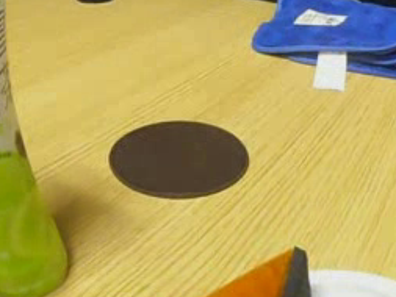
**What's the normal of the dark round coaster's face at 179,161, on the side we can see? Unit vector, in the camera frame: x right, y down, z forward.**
(-0.03, -0.83, -0.55)

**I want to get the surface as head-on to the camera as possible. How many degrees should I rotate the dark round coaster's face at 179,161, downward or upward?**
turn it downward by 55°

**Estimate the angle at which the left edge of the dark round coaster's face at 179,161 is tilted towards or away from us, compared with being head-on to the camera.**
away from us by 5°

